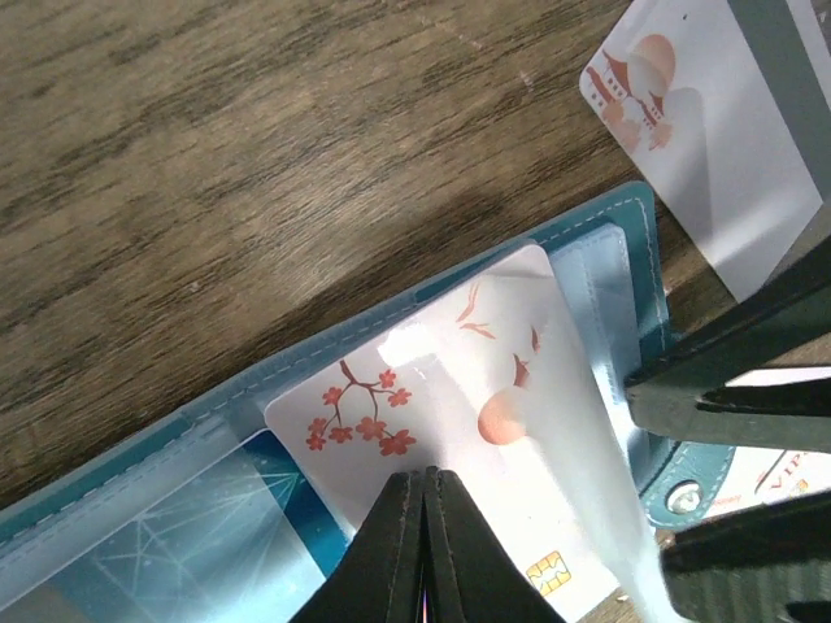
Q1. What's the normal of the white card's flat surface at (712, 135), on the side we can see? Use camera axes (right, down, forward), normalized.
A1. [0.40, 0.32, -0.86]

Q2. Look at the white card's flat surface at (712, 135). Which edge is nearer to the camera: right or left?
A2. left

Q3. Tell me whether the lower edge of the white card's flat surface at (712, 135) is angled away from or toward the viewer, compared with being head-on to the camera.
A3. away

